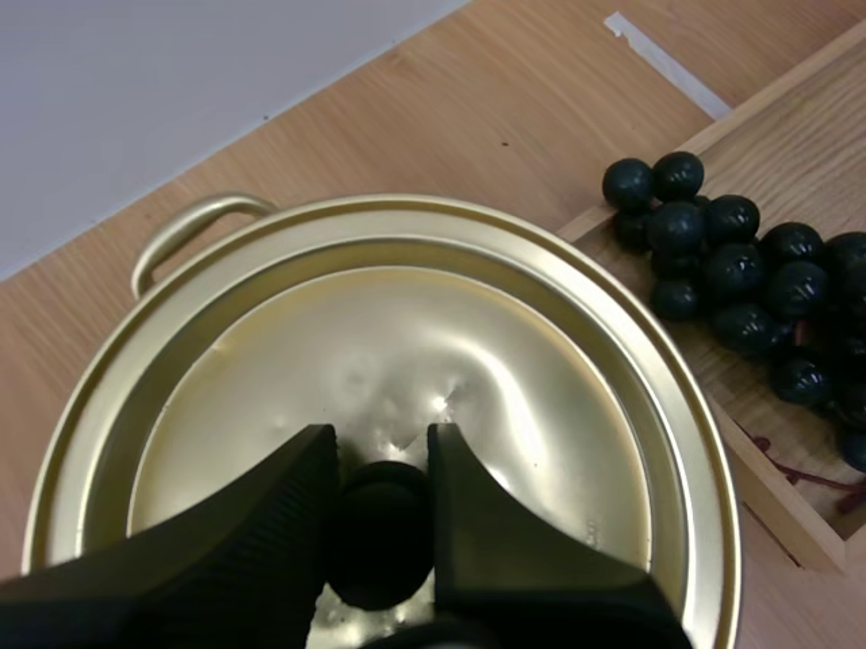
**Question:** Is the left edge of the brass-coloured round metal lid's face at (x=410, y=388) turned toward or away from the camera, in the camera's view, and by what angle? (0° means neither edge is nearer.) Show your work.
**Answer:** Normal (right, down, forward): (-0.02, -0.18, -0.98)
Result: Away from the camera by 4°.

